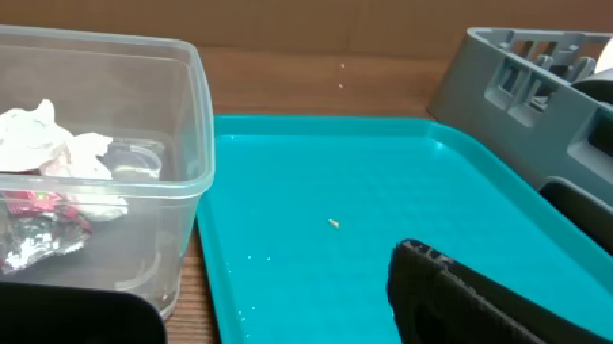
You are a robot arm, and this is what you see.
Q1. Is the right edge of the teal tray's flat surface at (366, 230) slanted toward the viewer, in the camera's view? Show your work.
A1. Normal (right, down, forward): x=0.25, y=-0.77, z=-0.58
Result: No.

